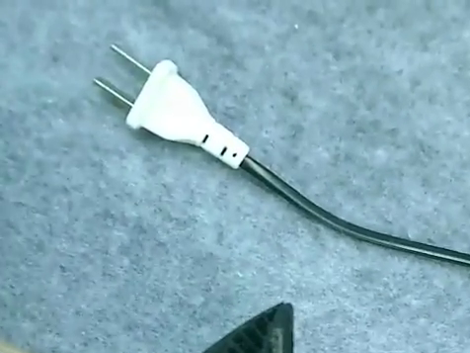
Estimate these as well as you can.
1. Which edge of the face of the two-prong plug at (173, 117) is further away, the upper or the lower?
lower
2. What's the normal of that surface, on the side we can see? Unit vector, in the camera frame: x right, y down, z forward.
[-0.06, 0.33, -0.94]
